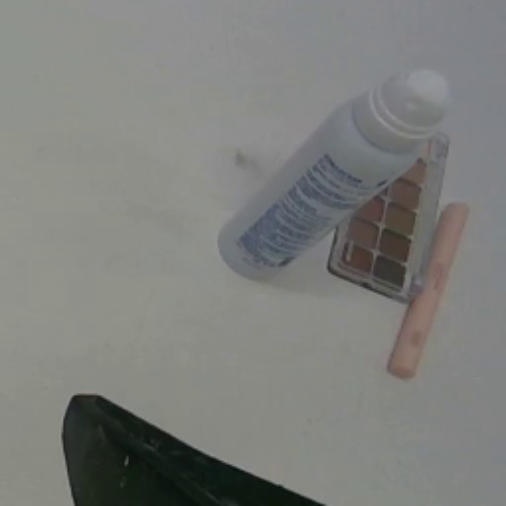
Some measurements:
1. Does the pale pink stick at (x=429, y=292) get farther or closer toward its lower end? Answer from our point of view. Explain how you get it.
Ends: lower (x=398, y=377); upper (x=460, y=203)
Axis, upper to lower (right, down, forward): (-0.31, 0.74, -0.59)
Result: Closer
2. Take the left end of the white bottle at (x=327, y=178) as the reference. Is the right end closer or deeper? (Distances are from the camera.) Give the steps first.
Ends: right (x=441, y=76); left (x=230, y=266)
Axis, left to right (right, down, forward): (0.48, -0.47, -0.74)
Result: Closer
